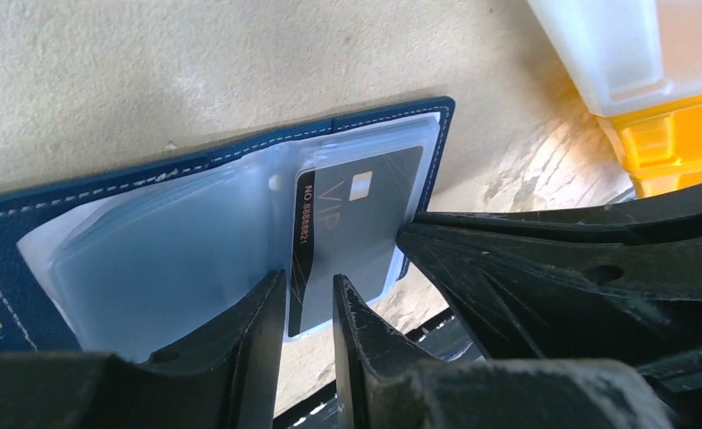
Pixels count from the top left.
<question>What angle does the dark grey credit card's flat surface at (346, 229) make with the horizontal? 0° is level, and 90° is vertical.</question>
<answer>3 degrees</answer>
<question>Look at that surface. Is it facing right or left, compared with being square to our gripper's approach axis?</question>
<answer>right</answer>
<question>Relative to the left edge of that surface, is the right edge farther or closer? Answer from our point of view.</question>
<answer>farther</answer>
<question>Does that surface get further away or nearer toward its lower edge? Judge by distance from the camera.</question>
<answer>further away</answer>
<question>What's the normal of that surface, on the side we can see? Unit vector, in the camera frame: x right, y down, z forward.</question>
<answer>[0.56, 0.51, -0.65]</answer>
